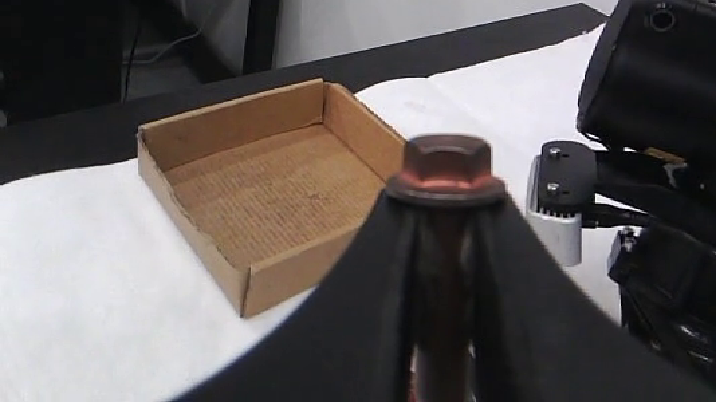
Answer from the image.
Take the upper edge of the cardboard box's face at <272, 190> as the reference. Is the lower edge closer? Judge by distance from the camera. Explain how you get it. Normal (right, down, forward): x=0.14, y=-0.74, z=-0.66
Result: yes
